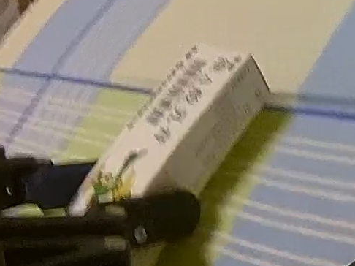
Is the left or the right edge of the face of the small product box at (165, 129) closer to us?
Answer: the right edge
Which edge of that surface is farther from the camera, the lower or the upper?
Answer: the upper edge
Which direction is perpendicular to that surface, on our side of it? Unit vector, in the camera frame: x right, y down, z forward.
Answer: (-0.47, -0.65, -0.60)
